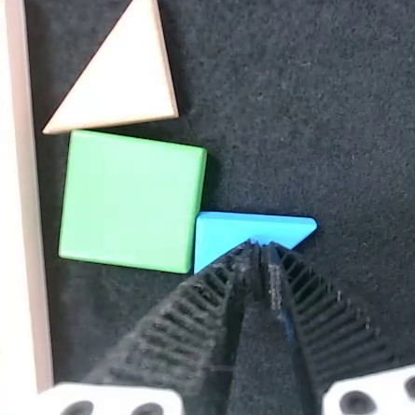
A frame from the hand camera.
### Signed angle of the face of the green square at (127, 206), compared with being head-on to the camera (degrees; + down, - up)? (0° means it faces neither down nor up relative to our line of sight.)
5

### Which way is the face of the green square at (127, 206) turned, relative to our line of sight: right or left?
Left

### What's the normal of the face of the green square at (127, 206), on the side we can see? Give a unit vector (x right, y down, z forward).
[-0.18, 0.09, -0.98]

